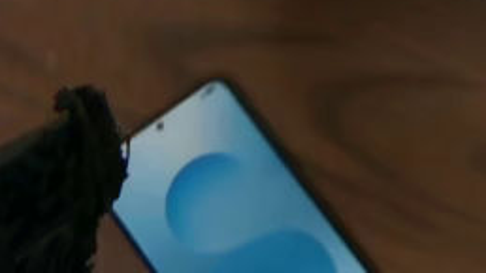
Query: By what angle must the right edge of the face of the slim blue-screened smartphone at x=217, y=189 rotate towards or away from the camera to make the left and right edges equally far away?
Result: Turn it towards the camera by 4°.
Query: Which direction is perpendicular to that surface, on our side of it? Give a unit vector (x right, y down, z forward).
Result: (0.11, -0.13, -0.99)
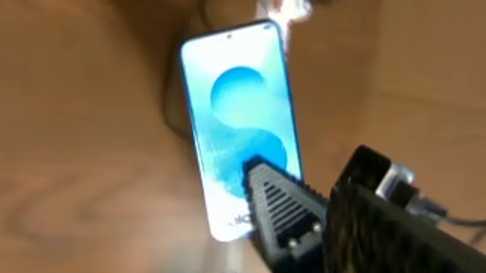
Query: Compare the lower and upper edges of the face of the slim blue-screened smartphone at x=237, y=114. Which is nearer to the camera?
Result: Upper.
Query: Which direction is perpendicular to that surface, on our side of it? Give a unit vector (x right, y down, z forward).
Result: (0.41, 0.32, -0.85)
